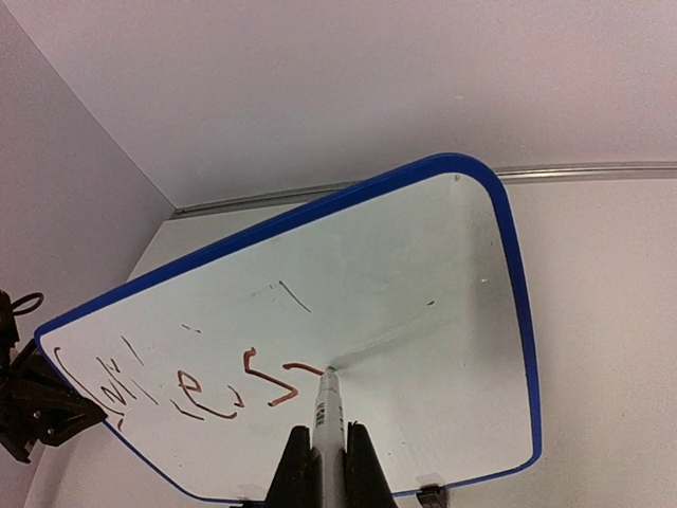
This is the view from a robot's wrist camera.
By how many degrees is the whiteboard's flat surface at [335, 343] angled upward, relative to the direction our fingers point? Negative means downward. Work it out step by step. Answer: Normal (right, down, forward): [-0.11, 0.47, -0.88]
Fingers: [-0.02, -0.44, 0.90]
Result: -2
